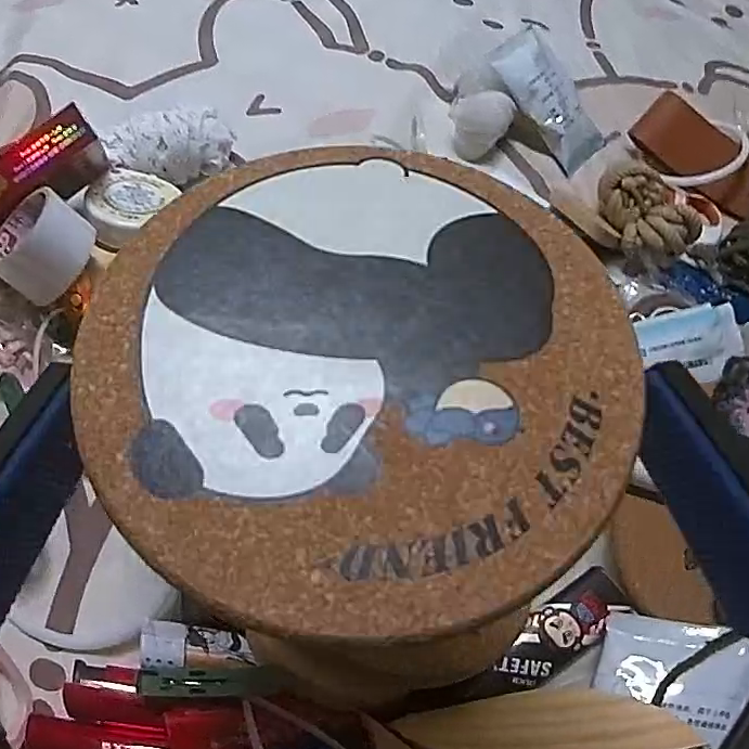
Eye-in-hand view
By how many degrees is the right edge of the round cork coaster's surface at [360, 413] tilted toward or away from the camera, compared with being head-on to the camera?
away from the camera by 2 degrees
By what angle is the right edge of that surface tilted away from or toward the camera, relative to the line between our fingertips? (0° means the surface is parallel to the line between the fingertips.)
away from the camera by 1 degree
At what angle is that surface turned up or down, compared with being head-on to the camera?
up by 27 degrees
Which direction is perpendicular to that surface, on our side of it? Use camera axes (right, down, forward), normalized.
(0.05, -0.51, -0.86)
